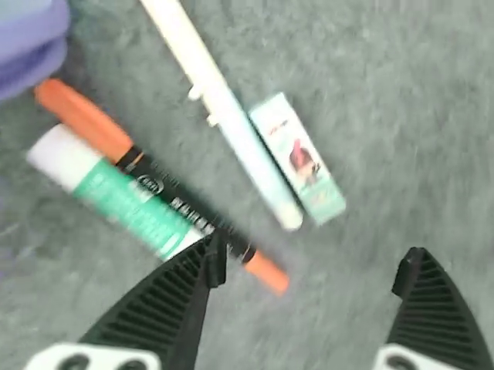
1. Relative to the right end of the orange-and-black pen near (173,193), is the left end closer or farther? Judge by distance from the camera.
closer
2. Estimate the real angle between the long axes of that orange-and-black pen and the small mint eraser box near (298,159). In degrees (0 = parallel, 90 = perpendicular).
14°
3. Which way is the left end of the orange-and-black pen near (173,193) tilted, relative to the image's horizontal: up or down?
up
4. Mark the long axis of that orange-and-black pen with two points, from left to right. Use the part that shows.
(39,84) and (288,286)
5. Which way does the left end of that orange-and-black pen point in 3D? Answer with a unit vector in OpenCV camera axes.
x=-0.69, y=-0.64, z=-0.34
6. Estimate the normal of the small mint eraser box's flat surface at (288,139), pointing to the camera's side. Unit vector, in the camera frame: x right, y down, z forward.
x=0.09, y=0.23, z=-0.97
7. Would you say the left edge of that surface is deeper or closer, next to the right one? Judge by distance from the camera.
closer
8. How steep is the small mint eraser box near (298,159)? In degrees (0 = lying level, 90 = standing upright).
0°
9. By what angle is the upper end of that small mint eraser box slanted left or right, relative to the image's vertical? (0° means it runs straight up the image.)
30° left
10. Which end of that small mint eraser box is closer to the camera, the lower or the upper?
upper
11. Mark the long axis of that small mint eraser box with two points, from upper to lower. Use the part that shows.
(264,100) and (332,218)
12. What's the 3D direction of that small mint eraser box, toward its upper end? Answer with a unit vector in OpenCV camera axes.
x=-0.52, y=-0.80, z=-0.29
